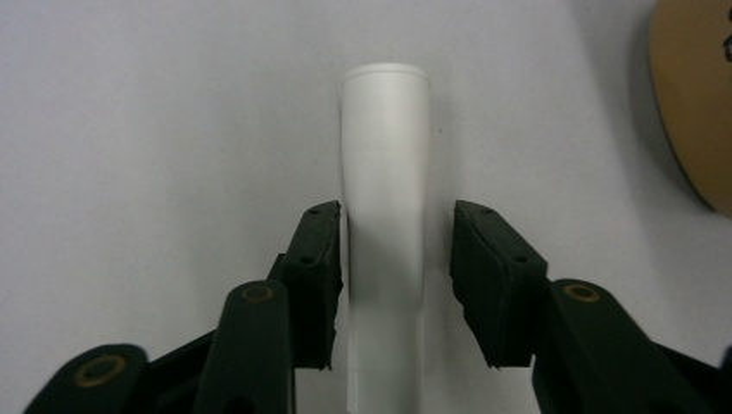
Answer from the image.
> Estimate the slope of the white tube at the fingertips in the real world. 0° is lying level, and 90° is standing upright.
4 degrees
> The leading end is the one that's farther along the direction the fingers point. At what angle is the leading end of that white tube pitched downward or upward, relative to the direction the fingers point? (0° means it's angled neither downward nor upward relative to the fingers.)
upward by 73 degrees
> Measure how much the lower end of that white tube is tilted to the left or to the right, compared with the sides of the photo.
0 degrees
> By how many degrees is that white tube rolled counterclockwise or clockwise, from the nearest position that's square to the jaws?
0 degrees
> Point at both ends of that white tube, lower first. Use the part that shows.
column 384, row 413 and column 387, row 64
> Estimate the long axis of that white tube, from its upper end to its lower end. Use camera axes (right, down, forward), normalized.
[-0.01, 1.00, 0.02]
